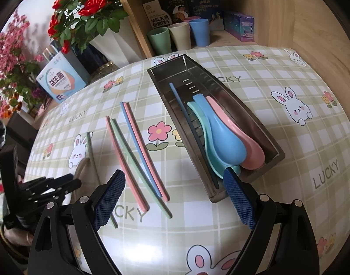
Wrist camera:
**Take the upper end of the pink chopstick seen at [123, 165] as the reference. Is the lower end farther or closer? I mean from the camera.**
Closer.

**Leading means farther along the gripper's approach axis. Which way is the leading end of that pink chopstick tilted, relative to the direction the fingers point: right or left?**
Left.

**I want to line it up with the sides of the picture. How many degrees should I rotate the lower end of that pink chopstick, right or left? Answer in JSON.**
{"turn": "left", "degrees": 23}

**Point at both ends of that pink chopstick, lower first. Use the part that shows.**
[146, 211] and [105, 116]

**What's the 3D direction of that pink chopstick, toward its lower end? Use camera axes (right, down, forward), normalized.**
x=0.53, y=0.66, z=-0.53

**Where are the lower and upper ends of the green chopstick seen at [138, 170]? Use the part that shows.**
[170, 218] and [111, 118]

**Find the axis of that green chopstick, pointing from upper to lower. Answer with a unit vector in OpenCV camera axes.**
x=0.58, y=0.62, z=-0.53

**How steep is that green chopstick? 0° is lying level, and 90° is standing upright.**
1°.

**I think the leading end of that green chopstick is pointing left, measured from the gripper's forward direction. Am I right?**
Yes.

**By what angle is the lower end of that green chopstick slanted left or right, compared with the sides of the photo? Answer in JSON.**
{"direction": "right", "degrees": 31}

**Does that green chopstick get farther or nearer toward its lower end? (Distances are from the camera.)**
Nearer.

